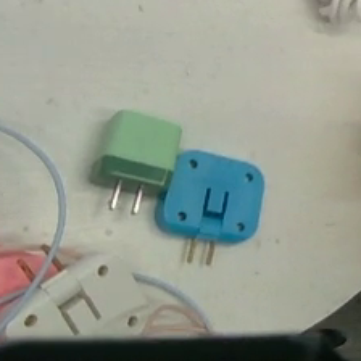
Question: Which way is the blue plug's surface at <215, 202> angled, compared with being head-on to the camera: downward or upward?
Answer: up

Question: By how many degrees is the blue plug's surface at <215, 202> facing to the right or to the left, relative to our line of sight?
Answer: 23 degrees right

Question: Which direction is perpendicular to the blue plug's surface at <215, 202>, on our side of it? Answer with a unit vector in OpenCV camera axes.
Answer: x=0.35, y=-0.19, z=-0.92

